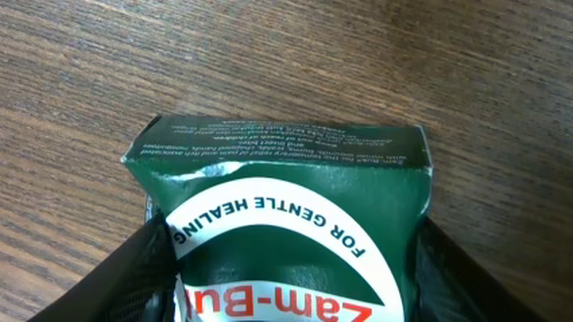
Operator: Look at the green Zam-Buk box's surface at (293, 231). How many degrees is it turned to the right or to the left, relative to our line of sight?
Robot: 7 deg left
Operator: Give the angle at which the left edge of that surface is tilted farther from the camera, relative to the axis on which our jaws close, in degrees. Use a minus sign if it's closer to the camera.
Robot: 6
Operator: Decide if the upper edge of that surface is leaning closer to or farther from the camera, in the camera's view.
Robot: Closer
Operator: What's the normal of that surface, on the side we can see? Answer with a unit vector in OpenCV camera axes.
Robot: [-0.12, 0.31, -0.94]
